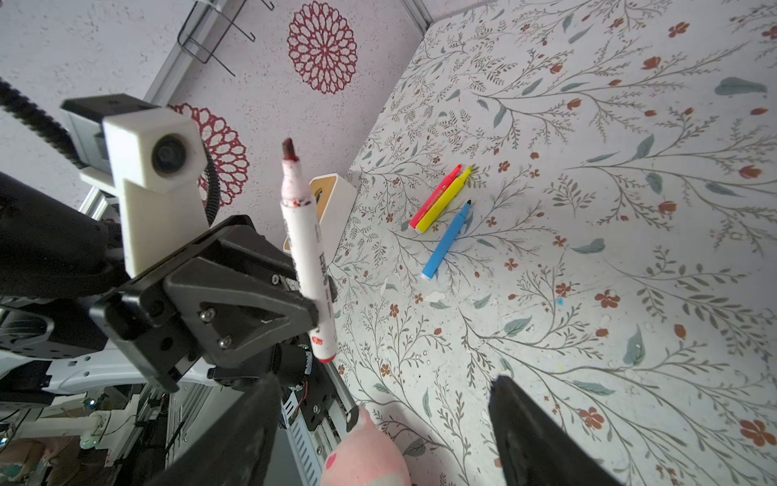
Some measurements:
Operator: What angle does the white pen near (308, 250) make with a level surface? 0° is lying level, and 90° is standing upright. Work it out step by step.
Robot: Ends: upper (283, 138); lower (333, 361)
Axis, lower to upper (right, down, forward): x=-0.05, y=-0.85, z=-0.53
Up: x=-0.64, y=-0.38, z=-0.66
Result: 45 degrees
